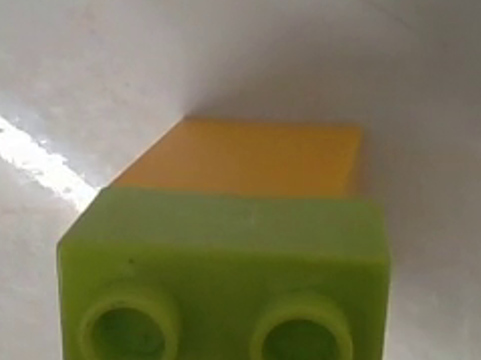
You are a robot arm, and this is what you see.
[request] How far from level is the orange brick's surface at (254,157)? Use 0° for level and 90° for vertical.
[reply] 87°
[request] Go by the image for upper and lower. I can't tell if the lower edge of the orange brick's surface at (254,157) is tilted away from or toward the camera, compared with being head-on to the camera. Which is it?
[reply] toward the camera
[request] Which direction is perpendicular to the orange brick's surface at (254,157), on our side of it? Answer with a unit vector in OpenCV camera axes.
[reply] x=0.02, y=-0.96, z=-0.29
